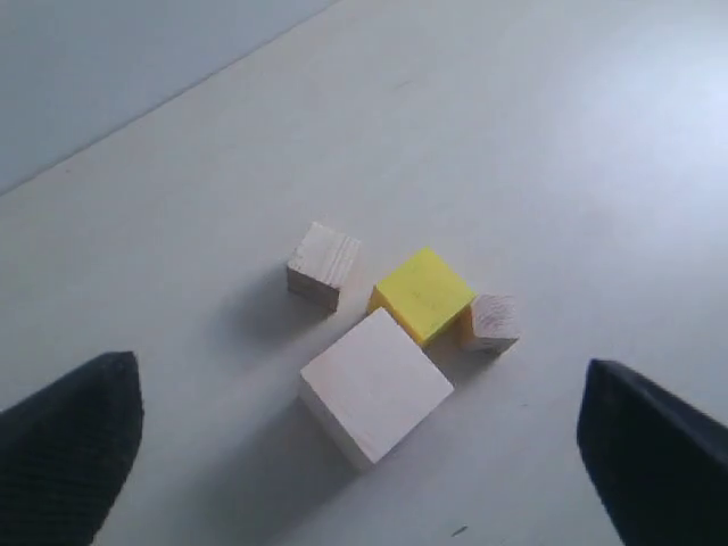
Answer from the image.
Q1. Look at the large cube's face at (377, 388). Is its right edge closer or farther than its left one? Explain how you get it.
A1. Normal (right, down, forward): [0.12, -0.39, -0.91]
Result: farther

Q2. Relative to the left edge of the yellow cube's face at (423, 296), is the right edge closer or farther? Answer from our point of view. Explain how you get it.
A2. Normal (right, down, forward): [0.13, -0.40, -0.91]
Result: farther

